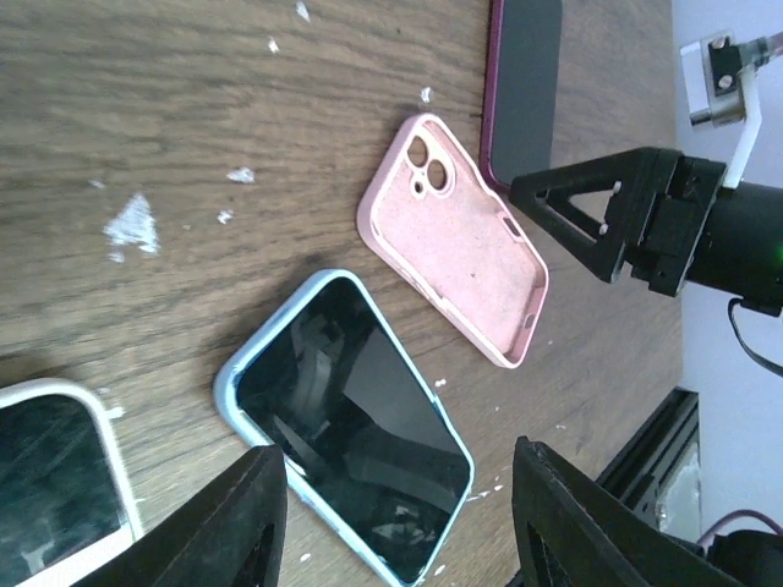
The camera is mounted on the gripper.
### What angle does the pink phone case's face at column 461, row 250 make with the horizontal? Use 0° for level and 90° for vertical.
2 degrees

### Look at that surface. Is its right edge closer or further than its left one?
further

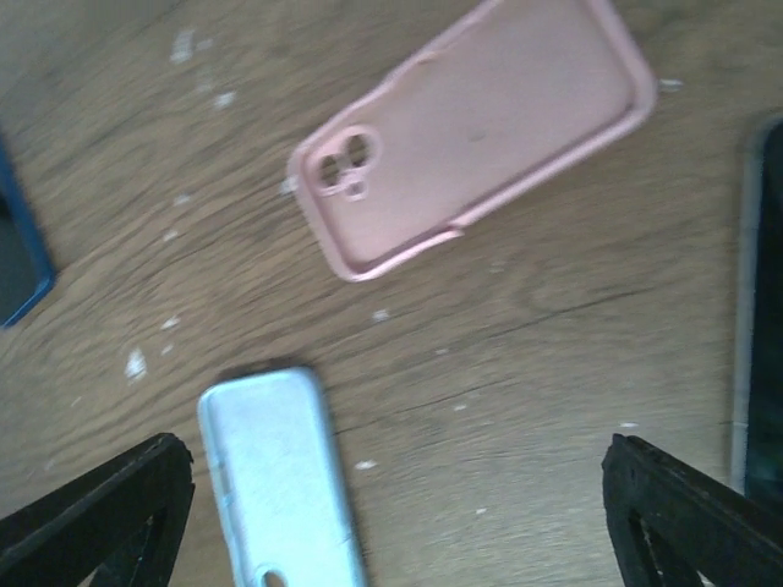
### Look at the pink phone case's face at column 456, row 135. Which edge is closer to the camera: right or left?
the right edge

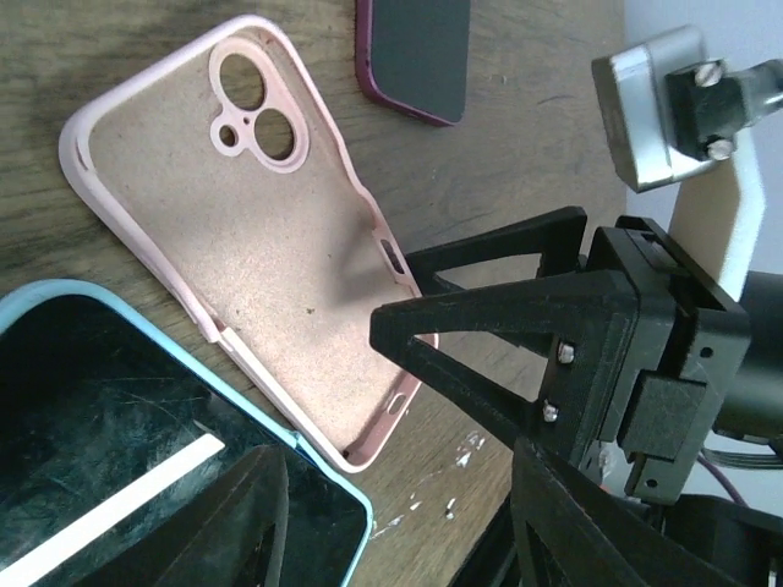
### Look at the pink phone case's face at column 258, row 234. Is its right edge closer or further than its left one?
further

